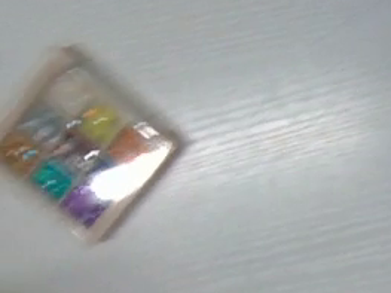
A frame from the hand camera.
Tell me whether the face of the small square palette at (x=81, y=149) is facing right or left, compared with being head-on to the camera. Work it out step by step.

Normal (right, down, forward): (-0.42, 0.10, -0.90)
Result: left

